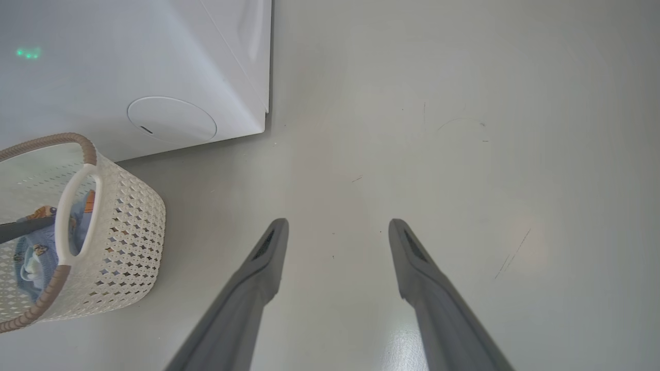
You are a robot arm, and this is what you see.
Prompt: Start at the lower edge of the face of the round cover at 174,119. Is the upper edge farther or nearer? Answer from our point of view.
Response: Nearer.

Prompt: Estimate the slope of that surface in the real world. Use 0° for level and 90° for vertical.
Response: 89°.

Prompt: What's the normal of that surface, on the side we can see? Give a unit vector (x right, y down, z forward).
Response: x=0.08, y=0.94, z=-0.33

